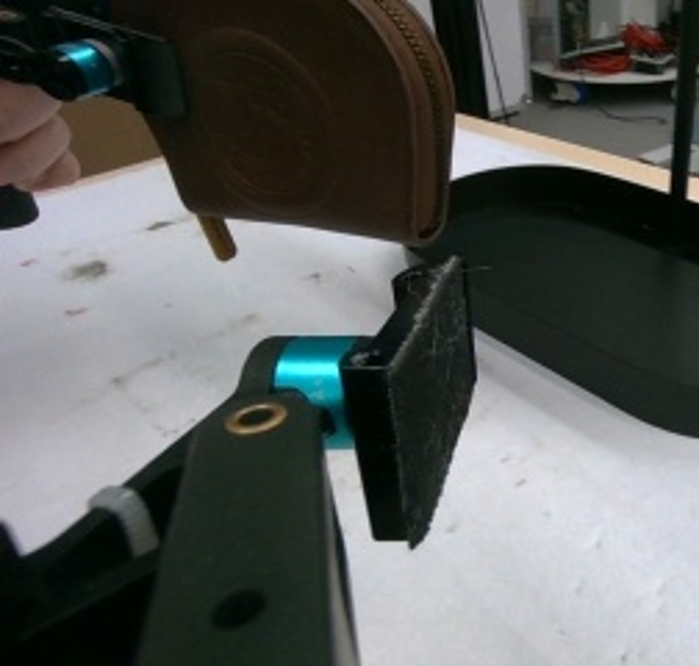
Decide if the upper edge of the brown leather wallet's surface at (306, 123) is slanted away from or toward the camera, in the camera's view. Toward the camera.
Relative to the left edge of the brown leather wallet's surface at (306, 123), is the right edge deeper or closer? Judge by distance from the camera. Closer.
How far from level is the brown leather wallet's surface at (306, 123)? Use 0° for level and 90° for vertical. 88°.
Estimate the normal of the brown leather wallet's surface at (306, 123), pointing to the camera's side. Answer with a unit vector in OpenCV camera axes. x=-0.53, y=0.54, z=-0.65
